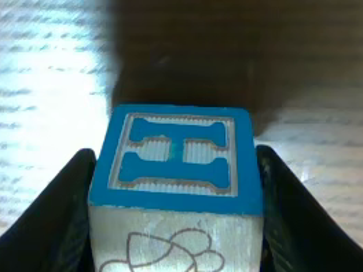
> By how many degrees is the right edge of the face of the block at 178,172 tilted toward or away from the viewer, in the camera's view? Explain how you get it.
Normal (right, down, forward): [0.06, -0.72, -0.70]
Result: 4° away
